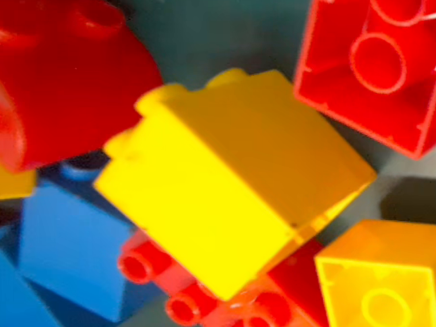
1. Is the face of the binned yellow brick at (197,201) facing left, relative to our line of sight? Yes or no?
yes
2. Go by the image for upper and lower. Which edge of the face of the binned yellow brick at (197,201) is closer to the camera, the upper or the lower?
upper
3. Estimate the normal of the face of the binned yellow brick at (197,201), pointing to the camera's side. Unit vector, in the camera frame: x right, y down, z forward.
[-0.66, 0.35, -0.66]
